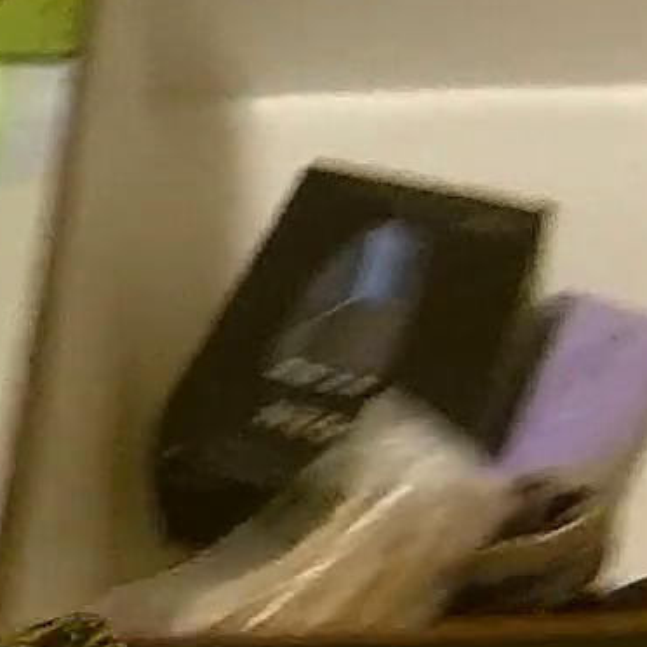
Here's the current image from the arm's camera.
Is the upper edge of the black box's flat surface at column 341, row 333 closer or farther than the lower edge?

farther

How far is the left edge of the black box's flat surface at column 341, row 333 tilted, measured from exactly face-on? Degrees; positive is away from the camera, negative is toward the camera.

-1

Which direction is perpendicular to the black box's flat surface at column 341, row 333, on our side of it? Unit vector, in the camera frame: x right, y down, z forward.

x=0.00, y=-0.75, z=-0.67

